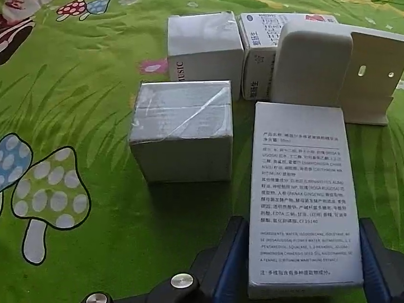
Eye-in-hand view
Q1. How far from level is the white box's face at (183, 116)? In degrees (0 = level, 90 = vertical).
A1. 3°

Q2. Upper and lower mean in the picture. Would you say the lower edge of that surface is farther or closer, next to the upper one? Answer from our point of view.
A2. closer

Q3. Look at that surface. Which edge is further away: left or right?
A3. left

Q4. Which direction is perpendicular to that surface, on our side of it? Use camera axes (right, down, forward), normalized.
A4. x=-0.08, y=-0.51, z=-0.86

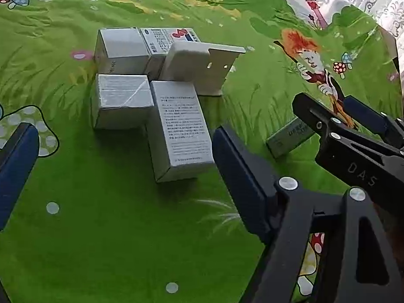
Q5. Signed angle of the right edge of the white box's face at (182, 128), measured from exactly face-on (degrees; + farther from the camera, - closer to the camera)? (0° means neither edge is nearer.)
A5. 26

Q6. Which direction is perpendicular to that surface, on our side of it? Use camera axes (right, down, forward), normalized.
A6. x=0.44, y=-0.41, z=-0.80

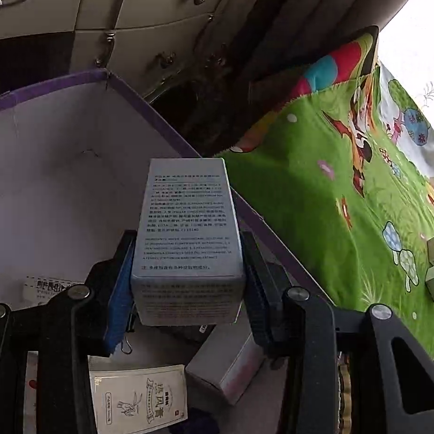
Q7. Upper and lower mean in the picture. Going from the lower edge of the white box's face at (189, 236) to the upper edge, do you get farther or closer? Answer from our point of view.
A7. farther

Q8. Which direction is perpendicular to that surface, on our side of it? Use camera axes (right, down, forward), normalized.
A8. x=0.13, y=-0.72, z=-0.69

